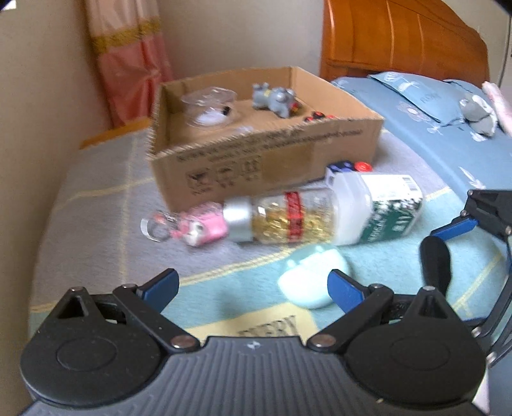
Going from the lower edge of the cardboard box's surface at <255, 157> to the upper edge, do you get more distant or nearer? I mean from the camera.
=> nearer
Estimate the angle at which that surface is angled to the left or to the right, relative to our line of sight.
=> to the right by 23°
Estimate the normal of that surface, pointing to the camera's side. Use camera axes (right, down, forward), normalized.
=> x=0.33, y=0.69, z=-0.65
